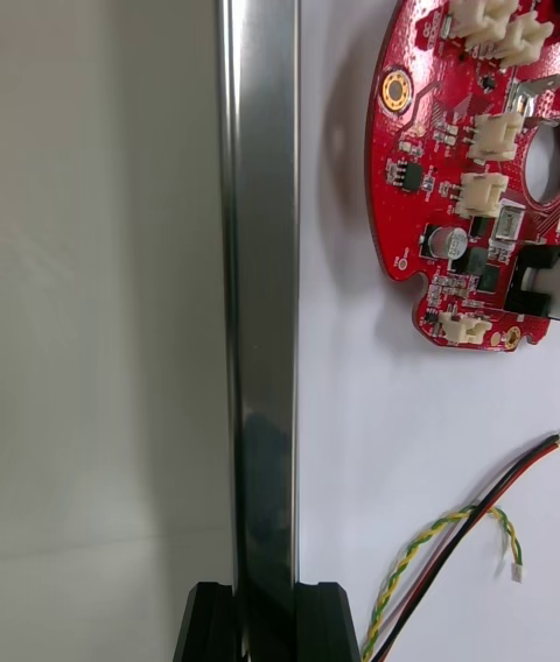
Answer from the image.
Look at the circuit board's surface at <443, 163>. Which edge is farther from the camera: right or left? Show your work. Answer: Normal (right, down, forward): [0.32, 0.26, -0.91]
Result: right
